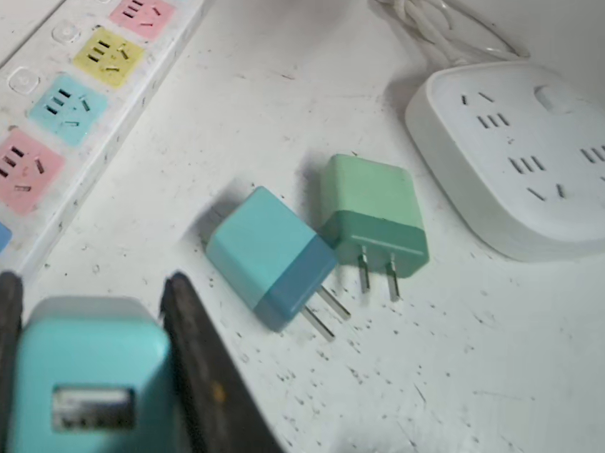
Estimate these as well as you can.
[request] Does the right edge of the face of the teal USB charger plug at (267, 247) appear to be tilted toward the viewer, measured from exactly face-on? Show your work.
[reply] Normal (right, down, forward): [0.28, -0.43, -0.86]
Result: no
